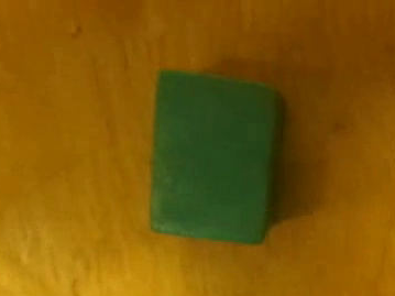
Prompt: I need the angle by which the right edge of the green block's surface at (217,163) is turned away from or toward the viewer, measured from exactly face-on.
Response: 8° toward the viewer

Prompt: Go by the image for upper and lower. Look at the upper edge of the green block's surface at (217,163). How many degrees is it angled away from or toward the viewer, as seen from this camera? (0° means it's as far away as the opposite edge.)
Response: 2° toward the viewer

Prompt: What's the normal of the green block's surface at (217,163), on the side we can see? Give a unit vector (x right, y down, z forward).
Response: [-0.16, 0.02, -0.99]

